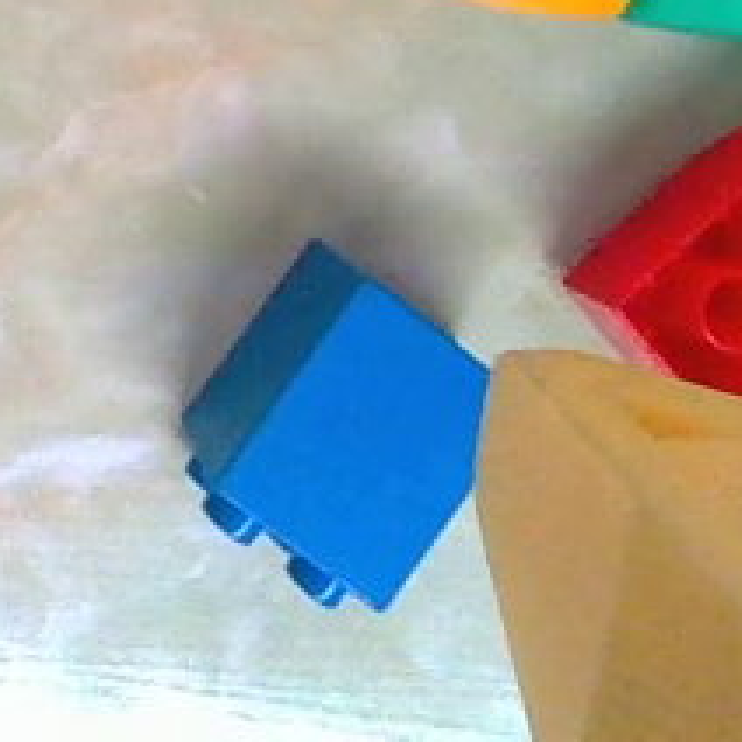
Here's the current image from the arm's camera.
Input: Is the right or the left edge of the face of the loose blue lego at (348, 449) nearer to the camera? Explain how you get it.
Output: Normal (right, down, forward): x=0.26, y=0.25, z=-0.93
Result: left
